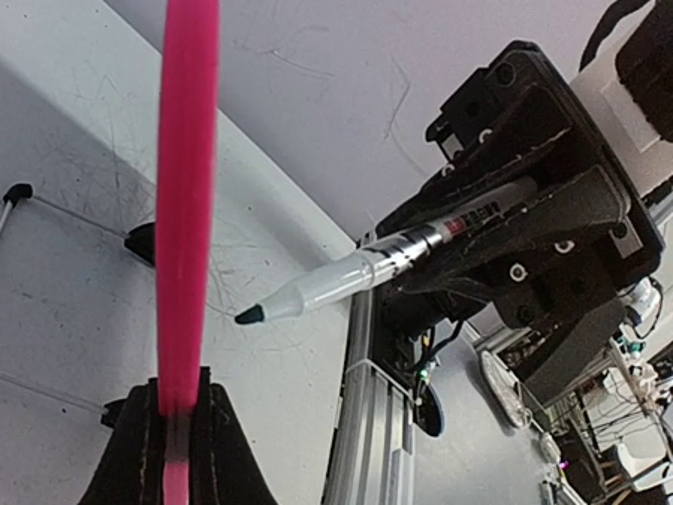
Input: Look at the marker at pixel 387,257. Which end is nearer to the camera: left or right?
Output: left
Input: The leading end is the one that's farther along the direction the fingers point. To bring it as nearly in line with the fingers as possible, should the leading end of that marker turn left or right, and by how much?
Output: turn it 62 degrees left
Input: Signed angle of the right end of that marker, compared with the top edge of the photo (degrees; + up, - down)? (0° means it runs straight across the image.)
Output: 26
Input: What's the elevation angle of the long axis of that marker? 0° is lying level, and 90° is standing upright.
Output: 28 degrees
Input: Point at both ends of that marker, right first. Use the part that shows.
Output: 532,179 and 237,324
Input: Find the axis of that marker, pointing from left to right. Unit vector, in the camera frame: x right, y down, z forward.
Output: [0.73, -0.29, 0.62]
